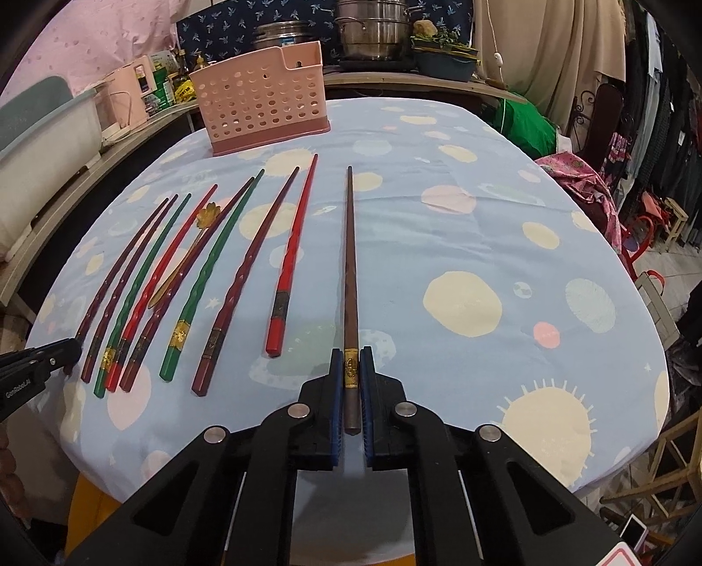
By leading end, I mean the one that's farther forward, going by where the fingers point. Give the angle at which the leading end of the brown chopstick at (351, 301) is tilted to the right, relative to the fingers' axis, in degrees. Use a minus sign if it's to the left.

-1

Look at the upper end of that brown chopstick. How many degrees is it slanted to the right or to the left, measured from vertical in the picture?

left by 1°

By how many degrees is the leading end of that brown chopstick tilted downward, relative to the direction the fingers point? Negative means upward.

-33

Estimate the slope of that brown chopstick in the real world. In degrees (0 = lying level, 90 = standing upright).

4°

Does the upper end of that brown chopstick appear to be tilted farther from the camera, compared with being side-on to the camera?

yes

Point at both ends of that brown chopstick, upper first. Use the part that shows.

(348, 166) and (353, 435)

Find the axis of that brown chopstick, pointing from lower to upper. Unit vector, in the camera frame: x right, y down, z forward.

[-0.01, -0.72, 0.69]

